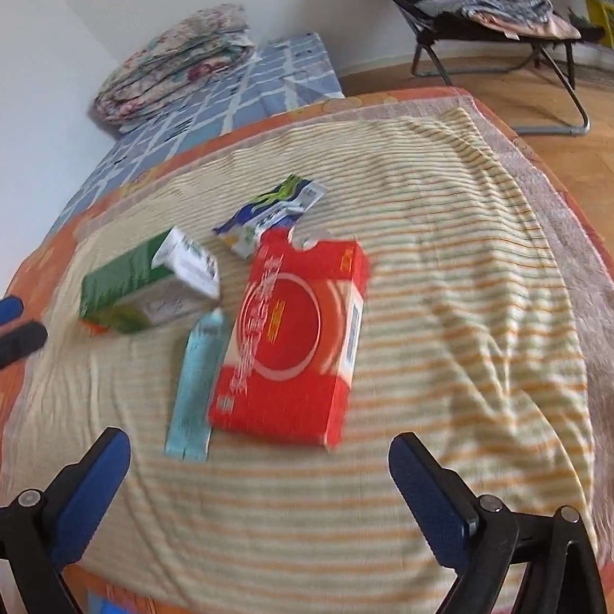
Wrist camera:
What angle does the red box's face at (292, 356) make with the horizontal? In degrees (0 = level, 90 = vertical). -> 0 degrees
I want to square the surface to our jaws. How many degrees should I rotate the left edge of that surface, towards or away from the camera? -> Turn it towards the camera by 25 degrees
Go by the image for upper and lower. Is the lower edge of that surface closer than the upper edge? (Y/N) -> Y
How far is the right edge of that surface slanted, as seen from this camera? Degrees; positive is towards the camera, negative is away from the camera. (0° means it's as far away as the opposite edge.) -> 21
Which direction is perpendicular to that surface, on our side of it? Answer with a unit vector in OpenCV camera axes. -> [-0.30, -0.53, -0.79]
